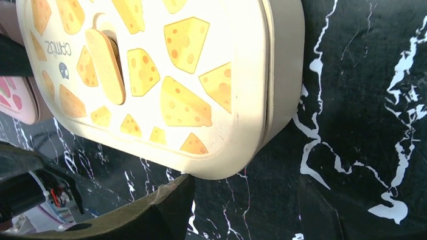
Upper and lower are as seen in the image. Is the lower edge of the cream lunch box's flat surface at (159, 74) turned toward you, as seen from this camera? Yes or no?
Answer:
no
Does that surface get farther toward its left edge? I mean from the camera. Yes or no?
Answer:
yes
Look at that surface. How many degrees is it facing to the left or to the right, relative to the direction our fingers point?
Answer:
left by 32°
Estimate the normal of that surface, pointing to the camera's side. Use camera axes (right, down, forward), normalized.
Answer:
(-0.61, 0.25, -0.75)
